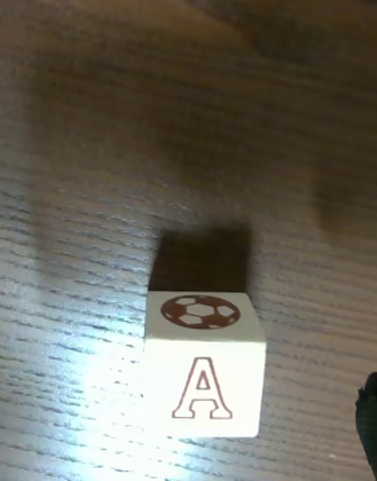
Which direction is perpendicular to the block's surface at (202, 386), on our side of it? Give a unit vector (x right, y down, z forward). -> (0.06, 0.27, -0.96)
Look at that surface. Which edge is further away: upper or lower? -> the lower edge
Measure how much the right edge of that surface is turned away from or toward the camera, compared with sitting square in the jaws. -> 1 degree away from the camera
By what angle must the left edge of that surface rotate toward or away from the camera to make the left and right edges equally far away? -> turn it 6 degrees away from the camera
